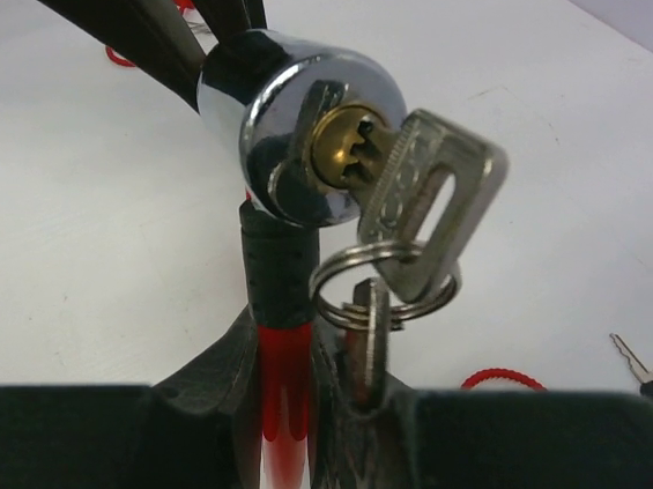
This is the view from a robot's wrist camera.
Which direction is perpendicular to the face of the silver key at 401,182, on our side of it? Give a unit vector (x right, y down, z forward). (-0.71, 0.02, -0.70)
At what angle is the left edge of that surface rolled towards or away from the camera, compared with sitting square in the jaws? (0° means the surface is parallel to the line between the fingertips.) 50 deg away
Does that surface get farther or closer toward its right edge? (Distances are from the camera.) closer
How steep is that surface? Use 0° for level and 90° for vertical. 60 deg
